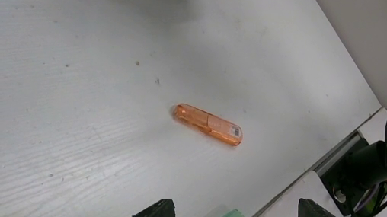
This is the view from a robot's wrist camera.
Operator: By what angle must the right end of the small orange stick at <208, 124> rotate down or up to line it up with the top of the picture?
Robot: turn it 25° up
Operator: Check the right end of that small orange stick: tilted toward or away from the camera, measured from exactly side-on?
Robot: away
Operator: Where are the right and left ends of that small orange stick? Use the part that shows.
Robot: <242, 140> and <173, 108>
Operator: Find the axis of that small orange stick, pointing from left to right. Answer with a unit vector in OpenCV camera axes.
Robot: (0.89, 0.42, 0.17)
